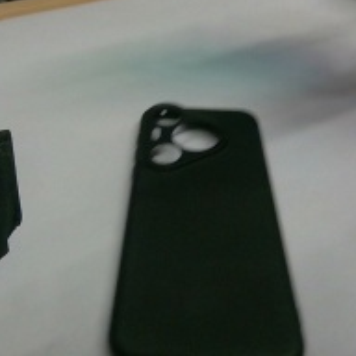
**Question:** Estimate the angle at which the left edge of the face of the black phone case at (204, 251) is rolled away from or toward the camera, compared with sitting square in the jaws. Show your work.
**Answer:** Normal (right, down, forward): (0.03, -0.70, -0.71)
Line between the fingertips: (1.00, 0.00, 0.00)
Result: toward by 2°

